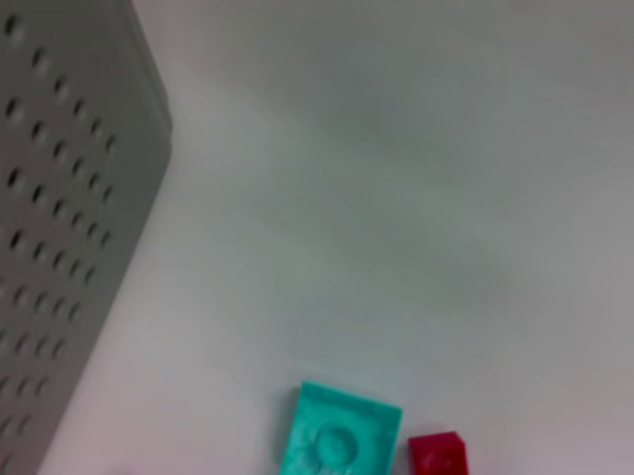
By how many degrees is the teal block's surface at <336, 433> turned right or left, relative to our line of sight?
Left by 1 deg

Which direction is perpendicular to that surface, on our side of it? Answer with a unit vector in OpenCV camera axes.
x=-0.04, y=-0.22, z=-0.97

